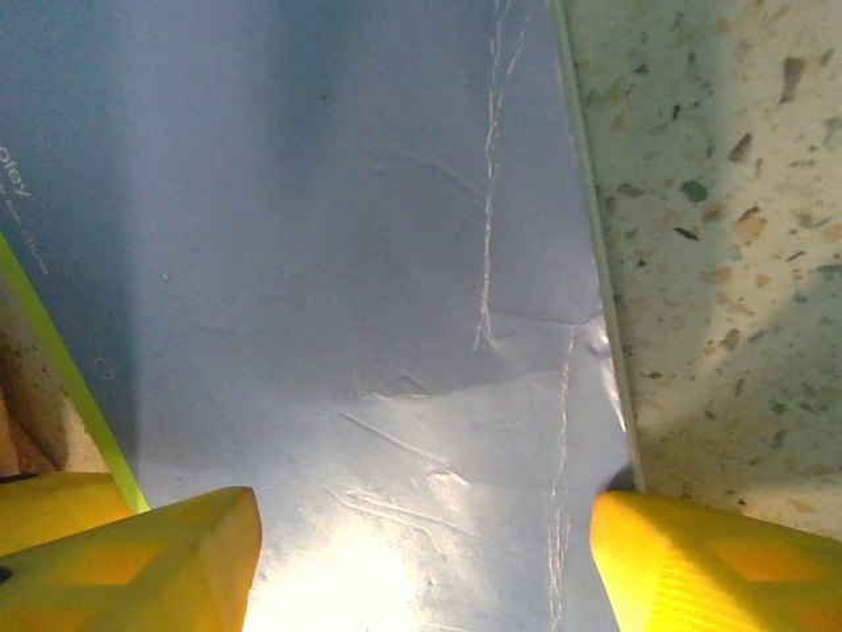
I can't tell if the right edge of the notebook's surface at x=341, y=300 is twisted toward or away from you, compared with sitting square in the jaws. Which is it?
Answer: Toward
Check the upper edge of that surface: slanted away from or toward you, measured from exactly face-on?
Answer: Toward
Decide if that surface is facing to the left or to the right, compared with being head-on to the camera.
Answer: Left
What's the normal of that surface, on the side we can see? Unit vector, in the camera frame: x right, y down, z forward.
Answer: [-0.41, 0.38, -0.83]
